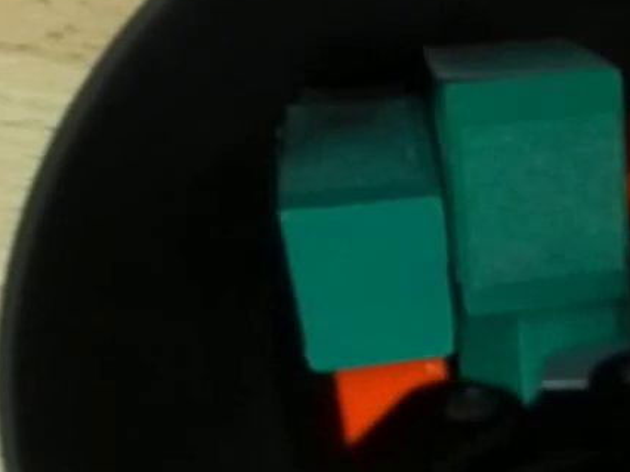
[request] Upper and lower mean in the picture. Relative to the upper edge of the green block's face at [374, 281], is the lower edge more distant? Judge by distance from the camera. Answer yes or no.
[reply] yes
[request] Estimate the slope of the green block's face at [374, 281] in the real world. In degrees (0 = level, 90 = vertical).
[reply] 11°
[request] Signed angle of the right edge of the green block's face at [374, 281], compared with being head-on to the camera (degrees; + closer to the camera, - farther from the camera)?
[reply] -4
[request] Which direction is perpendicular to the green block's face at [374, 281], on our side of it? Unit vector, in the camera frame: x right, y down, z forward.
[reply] [0.02, 0.32, -0.95]
